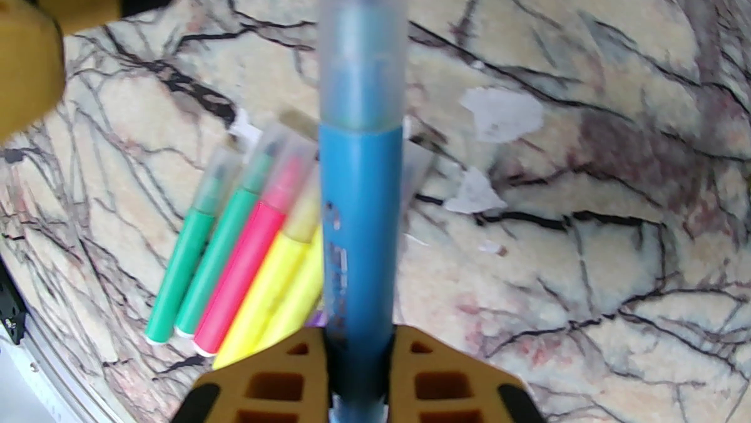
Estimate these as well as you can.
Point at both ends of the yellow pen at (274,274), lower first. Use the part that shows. (224,373) and (327,171)
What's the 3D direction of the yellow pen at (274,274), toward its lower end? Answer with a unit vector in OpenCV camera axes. (-0.46, 0.87, 0.18)
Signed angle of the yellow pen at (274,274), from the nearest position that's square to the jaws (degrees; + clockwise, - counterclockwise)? 31
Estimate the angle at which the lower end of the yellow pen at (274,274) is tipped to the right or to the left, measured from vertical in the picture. Left by 27 degrees.
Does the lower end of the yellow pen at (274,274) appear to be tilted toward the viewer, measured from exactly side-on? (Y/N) N
